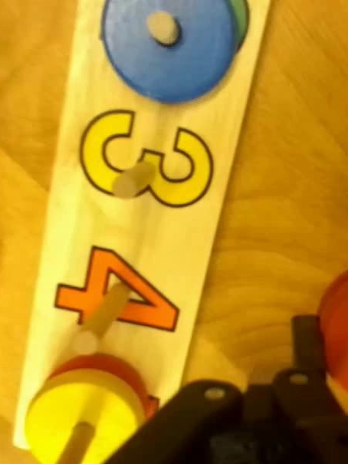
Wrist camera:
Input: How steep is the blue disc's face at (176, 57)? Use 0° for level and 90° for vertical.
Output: 9 degrees.
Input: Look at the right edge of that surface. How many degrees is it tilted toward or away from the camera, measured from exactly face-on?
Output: 5 degrees toward.
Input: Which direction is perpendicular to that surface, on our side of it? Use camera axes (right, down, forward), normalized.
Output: x=-0.08, y=0.37, z=-0.93
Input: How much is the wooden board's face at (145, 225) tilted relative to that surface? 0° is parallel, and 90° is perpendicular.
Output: 8 degrees.
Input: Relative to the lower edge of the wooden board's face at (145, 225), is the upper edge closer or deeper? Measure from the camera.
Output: Closer.
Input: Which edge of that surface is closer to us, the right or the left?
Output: Right.
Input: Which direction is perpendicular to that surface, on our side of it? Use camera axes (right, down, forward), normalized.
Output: x=-0.10, y=0.23, z=-0.97
